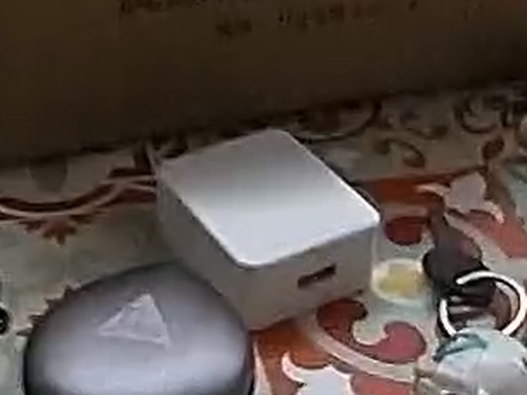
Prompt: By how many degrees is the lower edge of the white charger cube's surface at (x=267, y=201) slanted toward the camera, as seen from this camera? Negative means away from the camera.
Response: 54

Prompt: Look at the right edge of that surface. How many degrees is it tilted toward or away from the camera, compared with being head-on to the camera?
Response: 4° away from the camera.

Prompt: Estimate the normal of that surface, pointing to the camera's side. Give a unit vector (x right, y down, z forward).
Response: (0.04, -0.81, -0.59)

